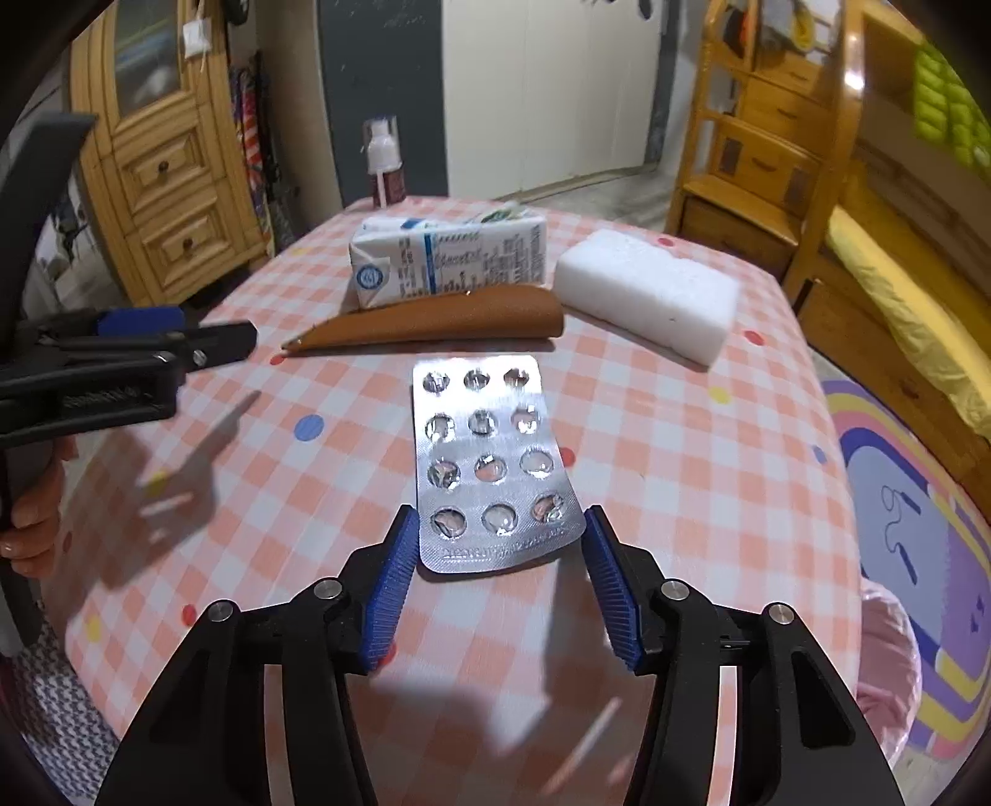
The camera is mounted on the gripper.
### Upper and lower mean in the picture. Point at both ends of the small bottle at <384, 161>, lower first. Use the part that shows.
<391, 205> and <378, 117>

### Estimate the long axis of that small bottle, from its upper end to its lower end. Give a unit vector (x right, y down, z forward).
x=0.07, y=0.77, z=0.64

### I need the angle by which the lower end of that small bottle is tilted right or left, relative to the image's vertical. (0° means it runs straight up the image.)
8° right

